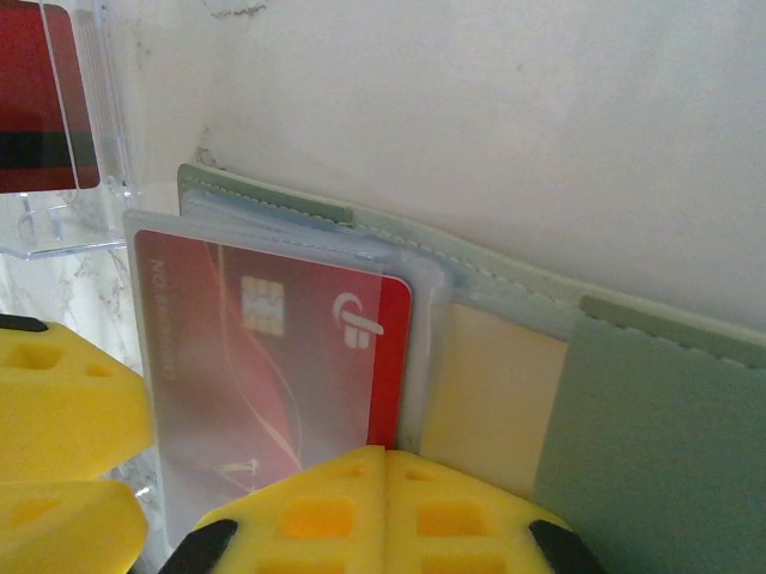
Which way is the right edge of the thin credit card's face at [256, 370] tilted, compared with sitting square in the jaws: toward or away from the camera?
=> toward the camera
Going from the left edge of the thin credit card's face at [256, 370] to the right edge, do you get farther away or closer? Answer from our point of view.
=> closer
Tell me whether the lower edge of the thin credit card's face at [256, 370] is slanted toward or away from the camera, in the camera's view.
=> away from the camera
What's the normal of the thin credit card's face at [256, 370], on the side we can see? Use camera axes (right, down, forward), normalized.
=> (-0.33, 0.33, -0.89)
